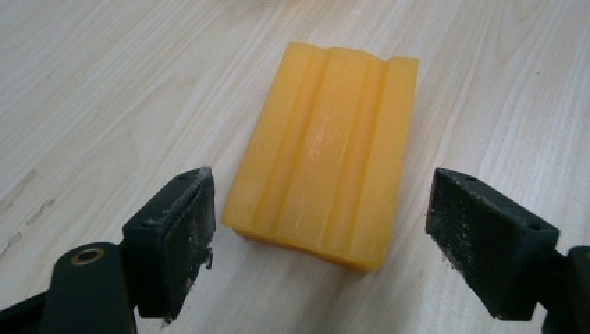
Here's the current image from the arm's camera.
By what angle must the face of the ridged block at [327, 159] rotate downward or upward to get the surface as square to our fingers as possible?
Turn it downward by 41°.
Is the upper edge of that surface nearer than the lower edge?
Nope.
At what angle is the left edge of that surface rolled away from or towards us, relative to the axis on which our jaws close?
Away from us by 5°.
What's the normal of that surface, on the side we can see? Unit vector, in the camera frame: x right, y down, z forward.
[-0.09, -0.39, -0.91]
